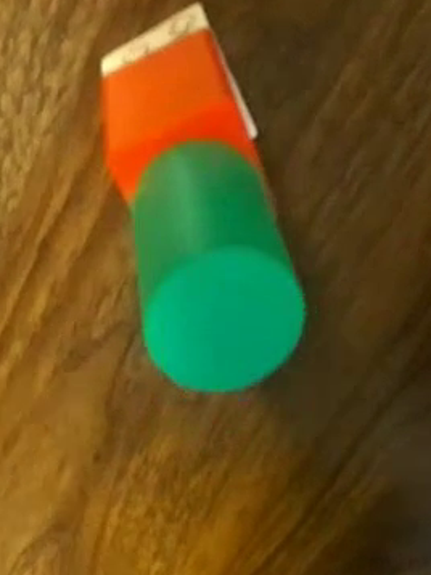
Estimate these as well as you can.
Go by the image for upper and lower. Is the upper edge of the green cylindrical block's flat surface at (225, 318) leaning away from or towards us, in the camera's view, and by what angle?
30 degrees towards

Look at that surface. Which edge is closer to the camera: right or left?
Left

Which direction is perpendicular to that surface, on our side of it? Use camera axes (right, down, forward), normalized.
x=0.13, y=0.48, z=-0.87

